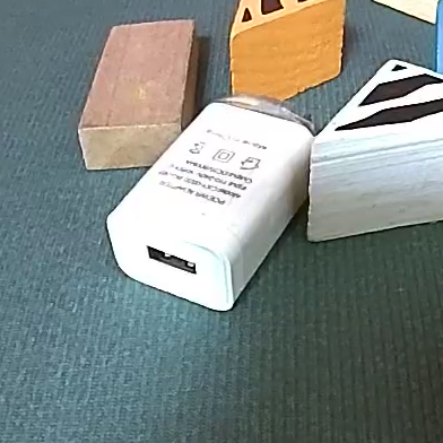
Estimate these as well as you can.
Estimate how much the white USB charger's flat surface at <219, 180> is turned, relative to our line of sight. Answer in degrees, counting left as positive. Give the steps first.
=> Normal (right, down, forward): x=-0.08, y=-0.67, z=-0.74
Result: 7
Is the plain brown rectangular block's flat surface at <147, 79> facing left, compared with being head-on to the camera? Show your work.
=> Normal (right, down, forward): x=-0.08, y=-0.72, z=-0.69
Result: yes
